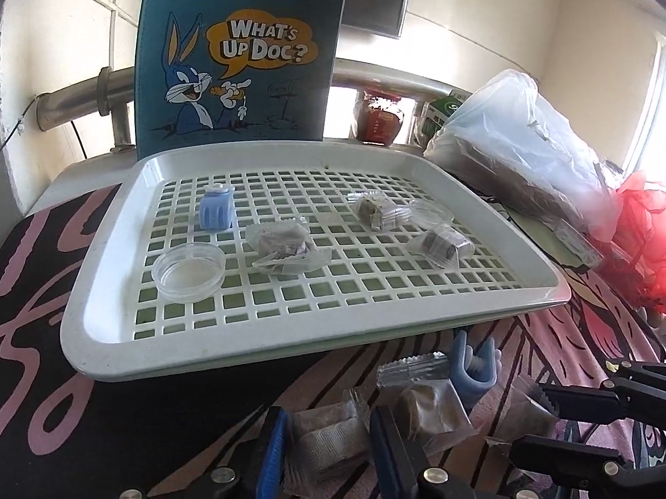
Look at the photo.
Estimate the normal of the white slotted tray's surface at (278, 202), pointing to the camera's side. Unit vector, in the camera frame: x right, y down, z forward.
(0.16, -0.82, -0.55)
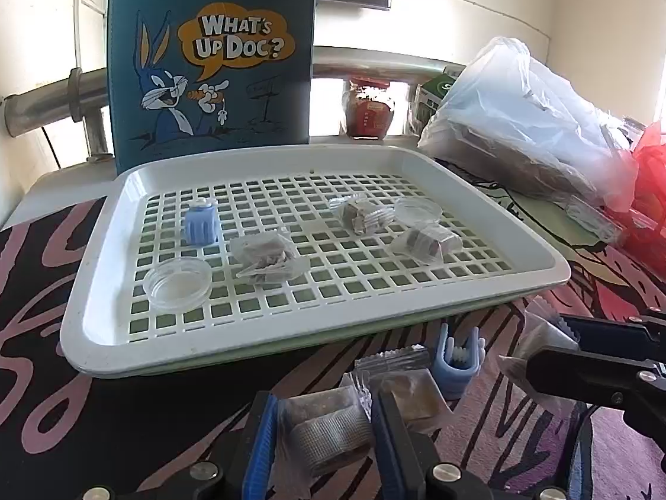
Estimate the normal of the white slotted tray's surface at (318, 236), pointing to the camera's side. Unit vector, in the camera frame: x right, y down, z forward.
(0.09, -0.84, -0.53)
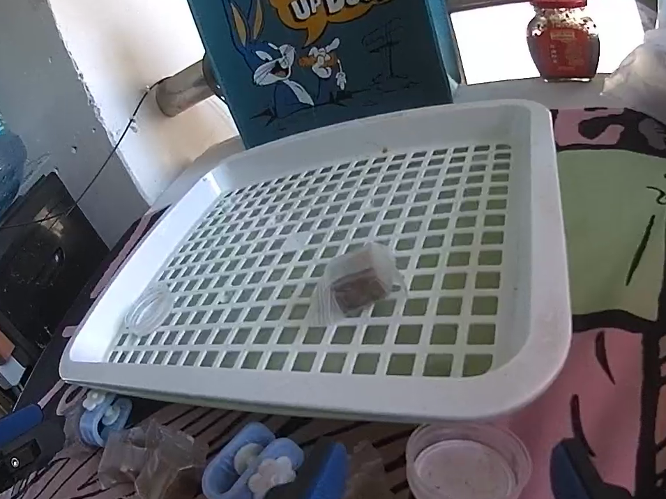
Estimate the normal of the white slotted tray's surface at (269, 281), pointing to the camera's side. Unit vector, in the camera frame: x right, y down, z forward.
(-0.37, -0.76, -0.53)
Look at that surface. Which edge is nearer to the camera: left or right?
The right edge.
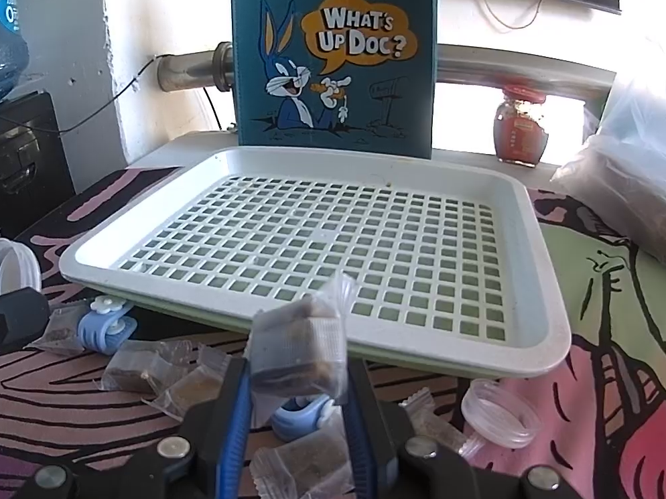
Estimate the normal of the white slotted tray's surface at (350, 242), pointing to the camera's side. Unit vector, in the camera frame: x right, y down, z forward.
(0.00, -0.86, -0.52)
